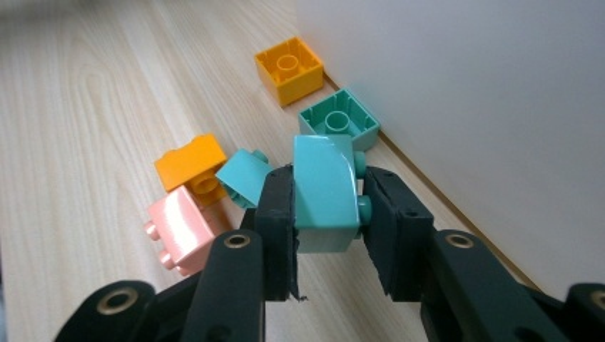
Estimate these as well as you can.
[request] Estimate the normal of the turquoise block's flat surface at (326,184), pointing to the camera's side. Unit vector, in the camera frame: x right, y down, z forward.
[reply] (0.03, -0.45, -0.89)
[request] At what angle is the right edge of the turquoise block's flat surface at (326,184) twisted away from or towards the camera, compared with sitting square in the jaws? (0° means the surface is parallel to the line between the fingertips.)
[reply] 1° away from the camera.
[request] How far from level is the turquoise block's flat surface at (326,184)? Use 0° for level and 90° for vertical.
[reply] 6°.
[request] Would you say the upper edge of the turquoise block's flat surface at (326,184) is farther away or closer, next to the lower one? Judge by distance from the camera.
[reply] Farther away.
